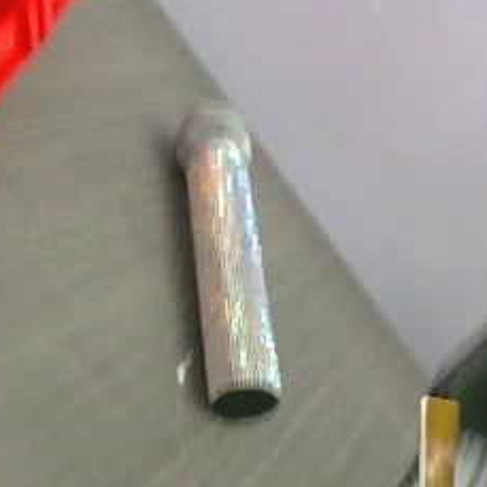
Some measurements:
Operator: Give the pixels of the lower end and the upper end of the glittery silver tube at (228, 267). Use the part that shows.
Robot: (249, 417) and (206, 105)
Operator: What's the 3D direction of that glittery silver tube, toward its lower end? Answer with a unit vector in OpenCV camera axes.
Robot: (0.09, 0.72, -0.69)
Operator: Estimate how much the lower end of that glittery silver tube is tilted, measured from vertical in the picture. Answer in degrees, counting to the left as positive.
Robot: -8
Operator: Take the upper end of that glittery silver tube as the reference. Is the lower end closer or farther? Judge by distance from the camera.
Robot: closer
